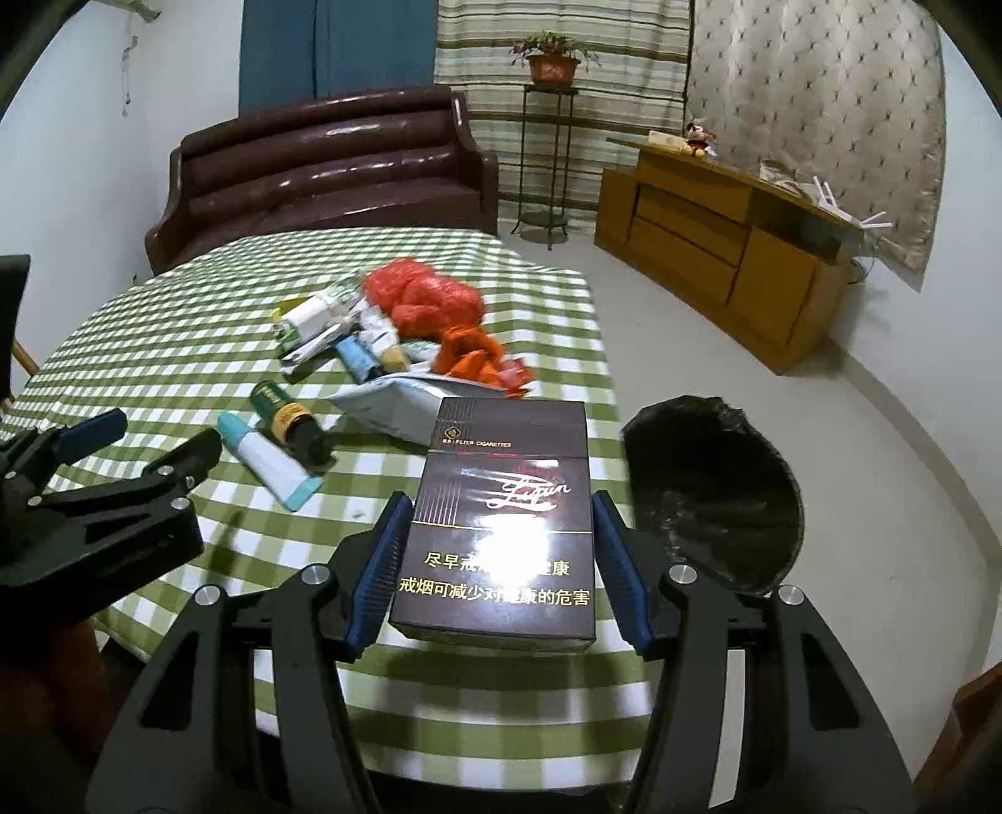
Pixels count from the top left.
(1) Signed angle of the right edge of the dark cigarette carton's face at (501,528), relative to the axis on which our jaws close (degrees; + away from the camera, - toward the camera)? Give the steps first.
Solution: Normal (right, down, forward): (-0.05, -0.74, -0.67)
Line between the fingertips: (1.00, 0.00, 0.00)
Result: -3
